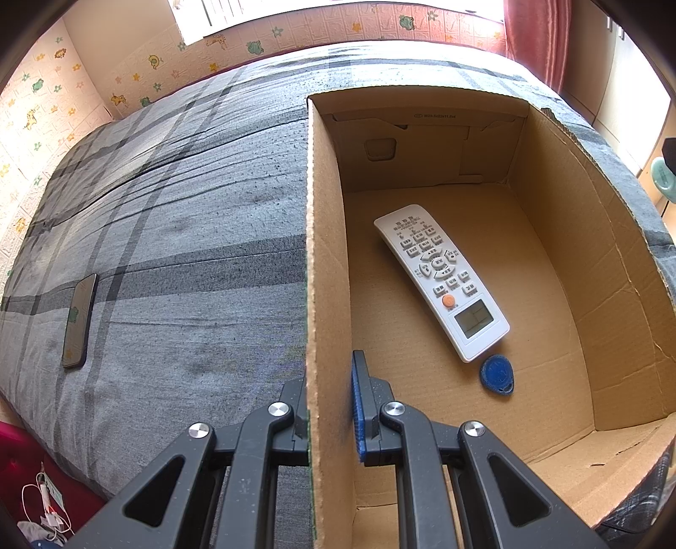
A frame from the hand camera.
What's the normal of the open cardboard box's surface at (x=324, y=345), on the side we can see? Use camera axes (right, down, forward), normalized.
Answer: [0.94, -0.22, -0.28]
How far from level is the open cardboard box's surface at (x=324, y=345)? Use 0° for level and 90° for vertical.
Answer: 77 deg
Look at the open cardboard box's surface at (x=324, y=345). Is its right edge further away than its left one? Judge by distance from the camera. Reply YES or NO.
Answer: YES
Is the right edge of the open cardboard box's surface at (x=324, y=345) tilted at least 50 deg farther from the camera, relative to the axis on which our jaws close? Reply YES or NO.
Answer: YES
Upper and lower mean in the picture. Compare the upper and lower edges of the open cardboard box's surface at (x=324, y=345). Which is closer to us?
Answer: lower
